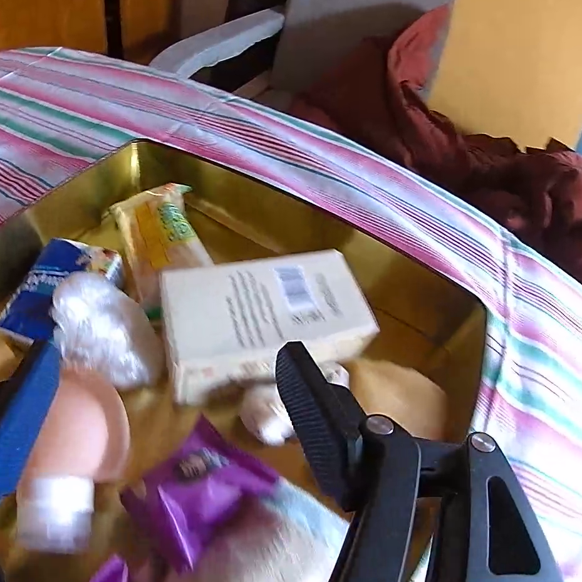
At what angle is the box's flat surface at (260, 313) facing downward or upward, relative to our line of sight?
32° up
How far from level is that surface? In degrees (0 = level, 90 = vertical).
1°
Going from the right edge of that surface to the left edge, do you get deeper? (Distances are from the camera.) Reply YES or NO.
NO
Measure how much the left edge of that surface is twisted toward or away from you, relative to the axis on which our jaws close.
1° away
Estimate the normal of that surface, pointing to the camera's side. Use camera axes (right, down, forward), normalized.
(0.24, -0.57, -0.78)
